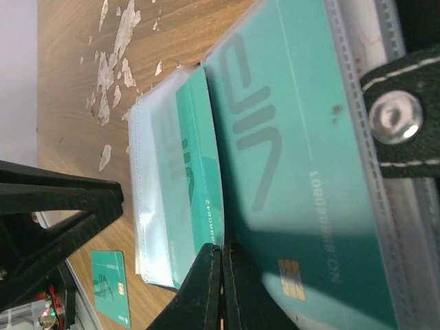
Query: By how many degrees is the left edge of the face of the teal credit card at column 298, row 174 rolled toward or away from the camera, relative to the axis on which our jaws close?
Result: Away from the camera by 53°.
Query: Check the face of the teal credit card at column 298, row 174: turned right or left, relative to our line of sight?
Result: Left.
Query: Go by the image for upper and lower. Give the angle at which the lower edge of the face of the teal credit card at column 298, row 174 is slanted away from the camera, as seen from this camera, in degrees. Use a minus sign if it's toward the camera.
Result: 7
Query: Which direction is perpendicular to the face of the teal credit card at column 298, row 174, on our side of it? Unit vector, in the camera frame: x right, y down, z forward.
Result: x=-0.80, y=0.07, z=-0.59
